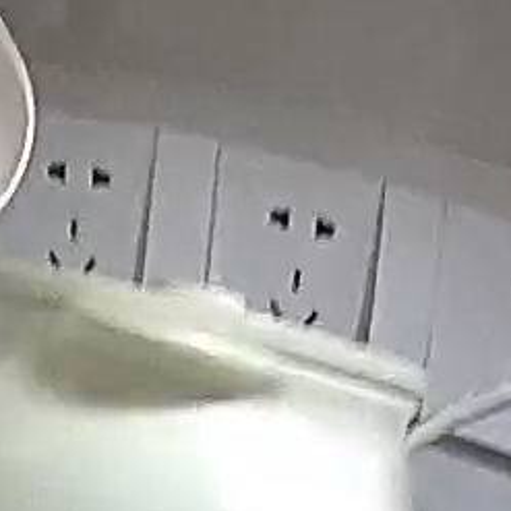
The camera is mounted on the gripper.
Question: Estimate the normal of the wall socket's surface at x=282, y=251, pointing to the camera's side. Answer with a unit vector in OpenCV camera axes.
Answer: (-0.04, -0.11, -0.99)

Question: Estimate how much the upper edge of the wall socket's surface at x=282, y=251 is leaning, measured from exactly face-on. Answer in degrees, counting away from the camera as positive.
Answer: 6

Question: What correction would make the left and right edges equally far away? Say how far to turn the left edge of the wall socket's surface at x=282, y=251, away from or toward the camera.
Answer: Turn it 1 degree toward the camera.

